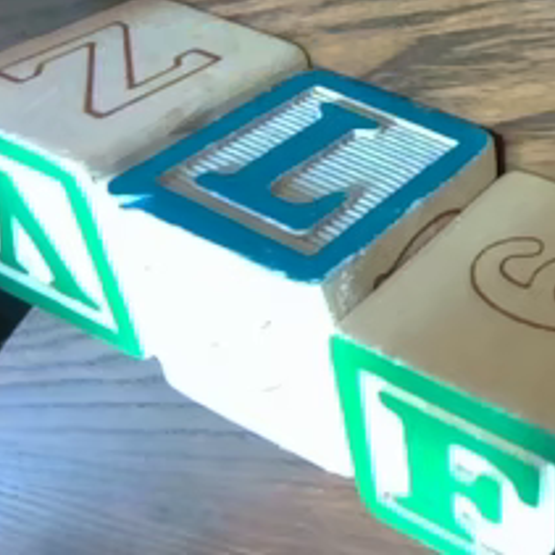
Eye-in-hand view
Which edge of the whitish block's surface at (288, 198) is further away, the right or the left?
the left edge
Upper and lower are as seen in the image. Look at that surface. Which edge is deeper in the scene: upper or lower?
the upper edge
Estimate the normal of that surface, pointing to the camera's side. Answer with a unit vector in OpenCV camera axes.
x=-0.18, y=-0.69, z=-0.70
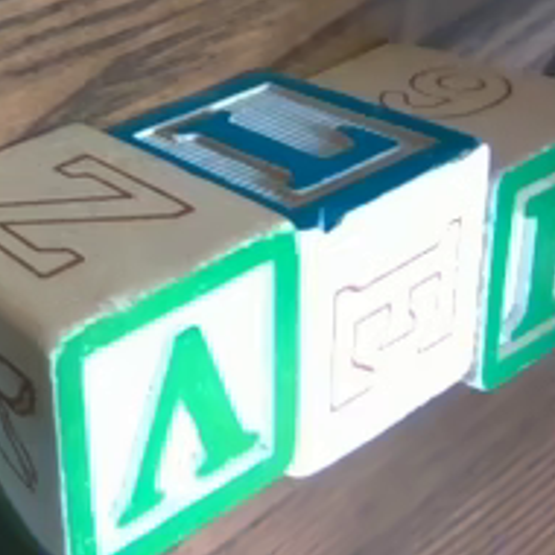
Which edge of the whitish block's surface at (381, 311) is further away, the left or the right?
the right edge
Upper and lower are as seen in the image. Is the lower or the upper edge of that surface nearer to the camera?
the upper edge
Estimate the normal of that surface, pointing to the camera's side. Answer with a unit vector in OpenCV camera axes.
x=0.76, y=0.36, z=-0.54
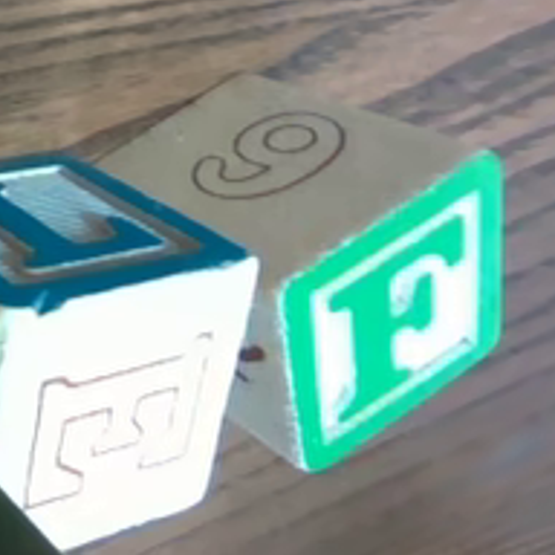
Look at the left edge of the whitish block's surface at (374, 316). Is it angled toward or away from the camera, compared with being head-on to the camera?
toward
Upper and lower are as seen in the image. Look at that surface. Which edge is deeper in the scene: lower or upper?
the lower edge
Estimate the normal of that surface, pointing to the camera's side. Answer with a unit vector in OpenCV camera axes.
x=0.72, y=0.39, z=-0.57
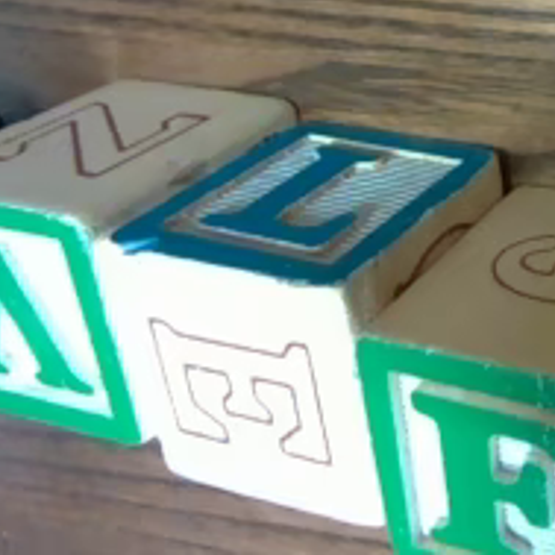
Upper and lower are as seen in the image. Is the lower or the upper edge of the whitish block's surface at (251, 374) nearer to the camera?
the upper edge
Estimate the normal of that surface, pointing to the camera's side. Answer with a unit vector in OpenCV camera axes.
x=-0.62, y=0.50, z=-0.60
